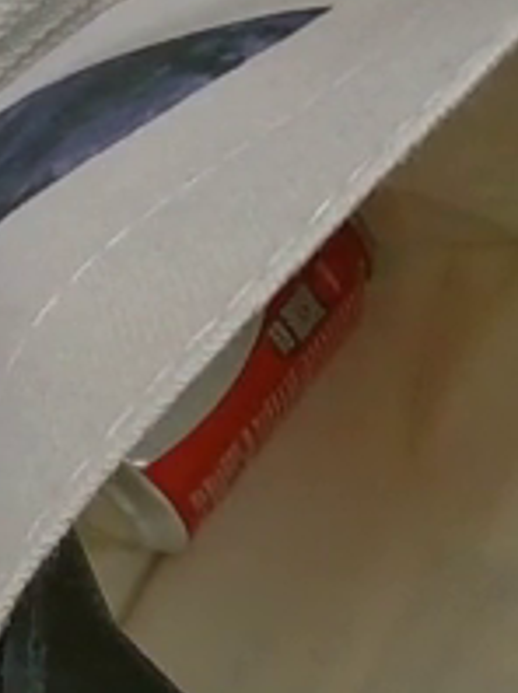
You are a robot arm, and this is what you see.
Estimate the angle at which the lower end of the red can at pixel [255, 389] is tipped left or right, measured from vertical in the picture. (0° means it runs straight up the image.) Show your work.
Ends: lower [133, 536]; upper [380, 239]
Result: Left by 40 deg
